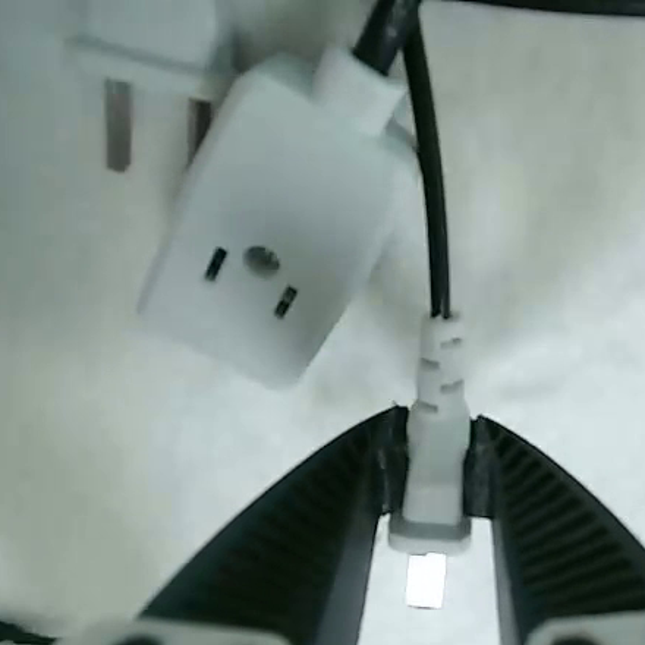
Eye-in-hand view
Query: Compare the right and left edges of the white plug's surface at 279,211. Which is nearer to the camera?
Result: Right
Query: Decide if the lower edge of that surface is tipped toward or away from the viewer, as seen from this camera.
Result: Away
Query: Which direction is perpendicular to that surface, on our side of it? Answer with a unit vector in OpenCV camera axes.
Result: [-0.26, 0.45, -0.86]
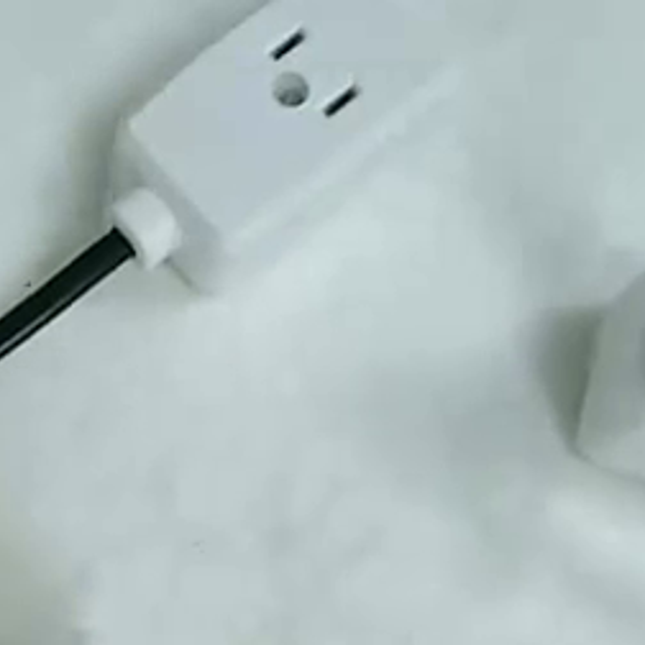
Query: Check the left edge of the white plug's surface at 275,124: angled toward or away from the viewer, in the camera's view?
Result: Toward
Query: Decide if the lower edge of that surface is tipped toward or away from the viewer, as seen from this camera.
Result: Toward
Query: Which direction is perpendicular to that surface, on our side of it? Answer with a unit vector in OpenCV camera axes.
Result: [0.22, -0.41, -0.89]
